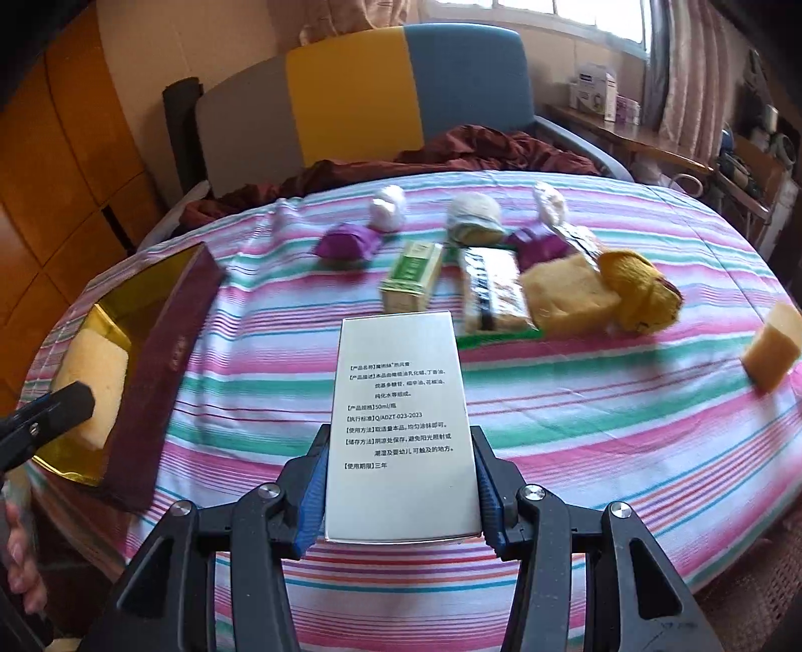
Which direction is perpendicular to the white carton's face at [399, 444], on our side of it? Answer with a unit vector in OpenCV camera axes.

[-0.08, -0.68, -0.73]

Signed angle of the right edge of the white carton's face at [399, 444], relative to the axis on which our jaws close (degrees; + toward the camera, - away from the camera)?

5

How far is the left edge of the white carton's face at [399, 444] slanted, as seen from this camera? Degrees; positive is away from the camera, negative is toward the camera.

5

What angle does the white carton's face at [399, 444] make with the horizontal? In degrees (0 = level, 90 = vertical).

2°

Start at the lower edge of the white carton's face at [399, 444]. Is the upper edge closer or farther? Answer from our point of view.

farther

